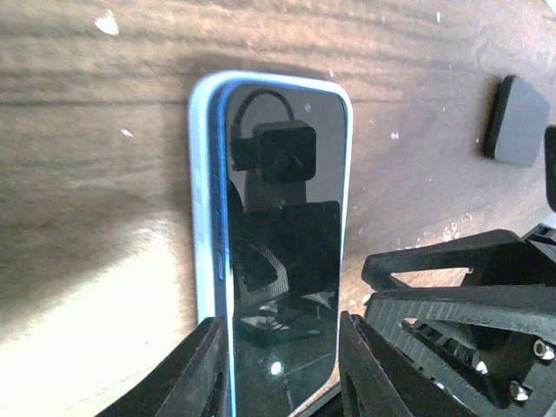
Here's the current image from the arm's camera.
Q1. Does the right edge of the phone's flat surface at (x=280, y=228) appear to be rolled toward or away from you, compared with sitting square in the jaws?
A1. away

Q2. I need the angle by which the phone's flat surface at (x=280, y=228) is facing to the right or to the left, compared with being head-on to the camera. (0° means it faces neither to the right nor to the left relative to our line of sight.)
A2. 42 degrees right

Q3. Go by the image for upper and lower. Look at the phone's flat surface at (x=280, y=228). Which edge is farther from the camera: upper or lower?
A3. lower

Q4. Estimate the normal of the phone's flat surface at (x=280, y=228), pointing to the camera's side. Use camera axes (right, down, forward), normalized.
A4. [0.64, 0.20, -0.74]

